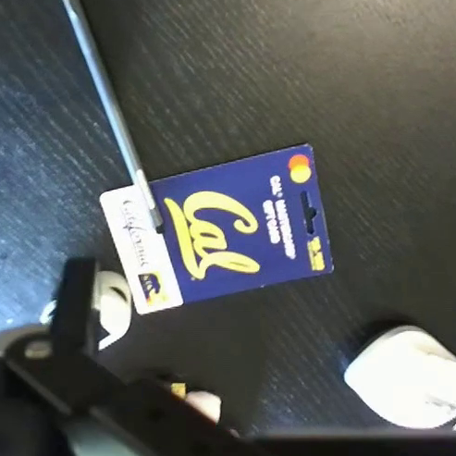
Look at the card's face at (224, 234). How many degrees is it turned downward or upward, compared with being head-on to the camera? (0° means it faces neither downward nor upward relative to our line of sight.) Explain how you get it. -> Normal (right, down, forward): (0.07, 0.47, -0.88)
Result: downward by 28 degrees
